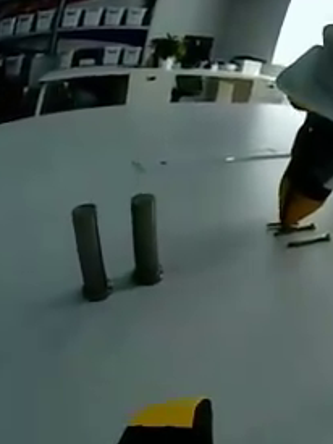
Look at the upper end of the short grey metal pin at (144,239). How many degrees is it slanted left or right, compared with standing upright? Right by 2 deg.
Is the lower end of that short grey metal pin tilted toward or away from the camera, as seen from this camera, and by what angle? Away by 30 deg.
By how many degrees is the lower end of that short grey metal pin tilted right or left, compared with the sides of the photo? Right by 3 deg.
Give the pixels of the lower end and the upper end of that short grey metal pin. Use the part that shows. (148,285) and (144,194)
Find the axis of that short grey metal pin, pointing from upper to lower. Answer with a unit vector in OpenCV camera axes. (0.00, 0.90, 0.44)
